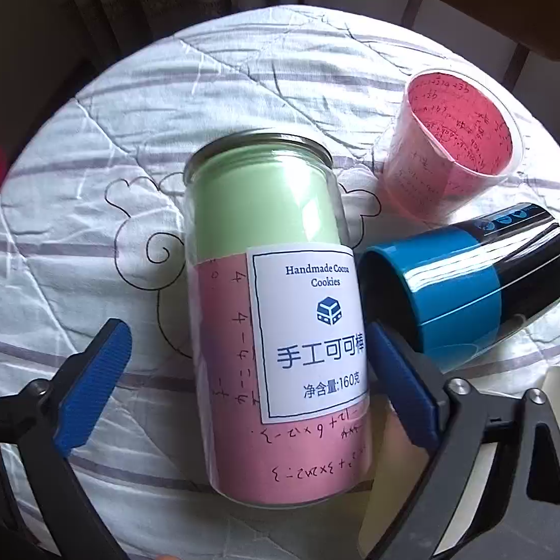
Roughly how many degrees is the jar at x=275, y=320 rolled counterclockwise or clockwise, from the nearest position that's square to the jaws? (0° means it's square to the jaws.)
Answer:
Counterclockwise by 5 degrees
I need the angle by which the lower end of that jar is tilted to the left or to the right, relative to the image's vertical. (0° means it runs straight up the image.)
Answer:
To the right by 5 degrees
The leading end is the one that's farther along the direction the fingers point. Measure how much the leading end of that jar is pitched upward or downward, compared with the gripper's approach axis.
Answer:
Upward by 56 degrees
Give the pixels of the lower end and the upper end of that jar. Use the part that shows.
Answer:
x=289, y=506 and x=255, y=130
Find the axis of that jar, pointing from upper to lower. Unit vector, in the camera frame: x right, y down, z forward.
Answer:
(0.10, 0.98, -0.17)
